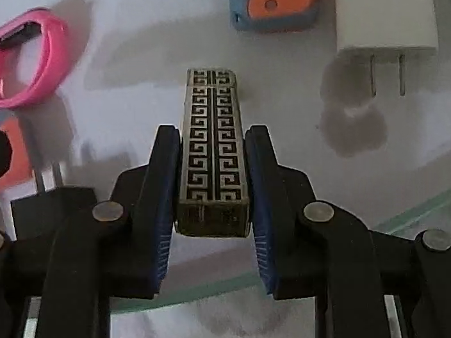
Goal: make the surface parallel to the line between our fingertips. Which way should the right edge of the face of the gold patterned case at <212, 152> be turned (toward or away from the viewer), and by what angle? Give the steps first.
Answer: Normal (right, down, forward): x=0.01, y=-0.81, z=-0.59
Line between the fingertips: x=1.00, y=-0.01, z=0.05
Result: Turn it away from the viewer by 1 degree.
